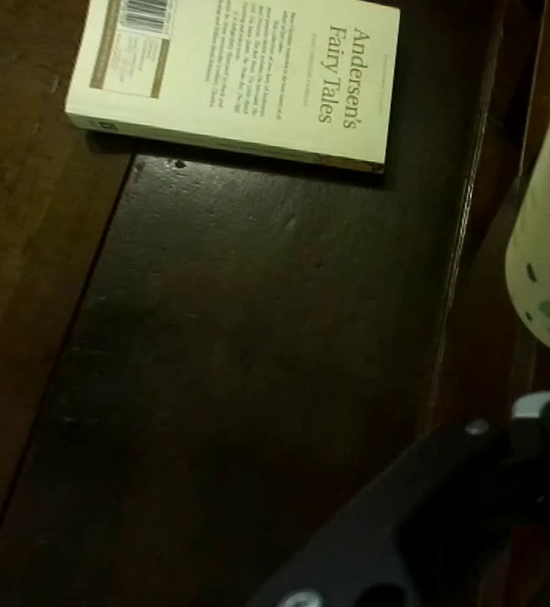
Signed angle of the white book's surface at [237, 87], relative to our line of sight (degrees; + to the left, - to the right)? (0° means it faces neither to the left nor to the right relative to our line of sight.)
8
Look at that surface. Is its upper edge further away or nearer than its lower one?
further away
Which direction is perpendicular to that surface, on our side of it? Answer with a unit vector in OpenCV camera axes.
[-0.11, -0.24, -0.97]
